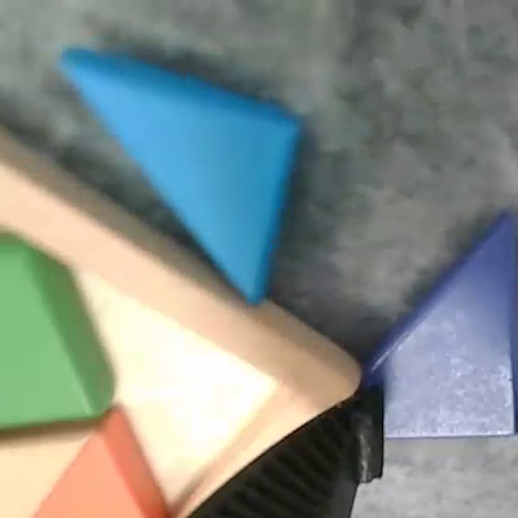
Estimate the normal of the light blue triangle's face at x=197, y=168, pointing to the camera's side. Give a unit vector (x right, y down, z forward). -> [-0.15, 0.46, -0.88]
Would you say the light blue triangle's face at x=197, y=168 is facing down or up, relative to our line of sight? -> Down
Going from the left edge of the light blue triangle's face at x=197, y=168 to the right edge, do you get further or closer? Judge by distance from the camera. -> Closer
